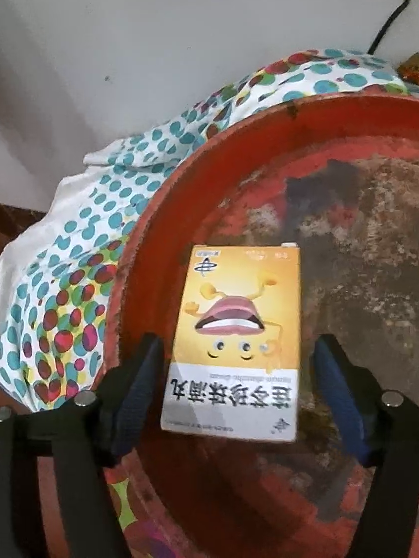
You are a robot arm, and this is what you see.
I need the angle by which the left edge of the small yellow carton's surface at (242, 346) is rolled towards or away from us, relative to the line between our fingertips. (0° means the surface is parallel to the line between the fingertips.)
away from us by 7°
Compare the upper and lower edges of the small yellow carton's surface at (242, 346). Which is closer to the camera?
the lower edge
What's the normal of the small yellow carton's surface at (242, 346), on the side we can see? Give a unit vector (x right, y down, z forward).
x=-0.19, y=-0.51, z=-0.84
